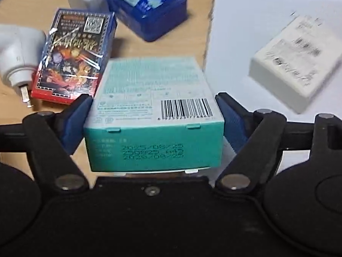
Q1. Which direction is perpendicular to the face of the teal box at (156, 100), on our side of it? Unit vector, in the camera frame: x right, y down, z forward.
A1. (0.01, -0.85, -0.53)

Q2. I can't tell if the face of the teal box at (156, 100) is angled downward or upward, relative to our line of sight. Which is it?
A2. upward

